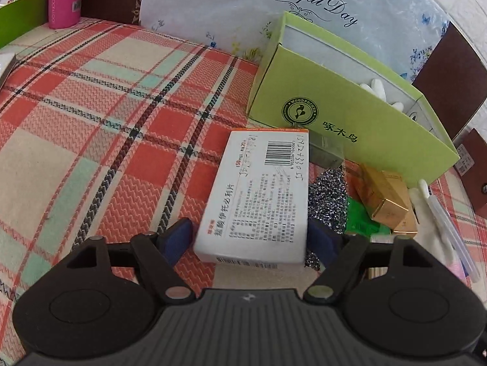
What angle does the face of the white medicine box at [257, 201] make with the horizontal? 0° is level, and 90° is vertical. 27°
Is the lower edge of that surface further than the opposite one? nope
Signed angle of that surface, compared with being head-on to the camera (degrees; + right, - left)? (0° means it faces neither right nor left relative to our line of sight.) -6
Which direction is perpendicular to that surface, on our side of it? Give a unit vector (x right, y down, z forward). [-0.14, -0.61, -0.78]
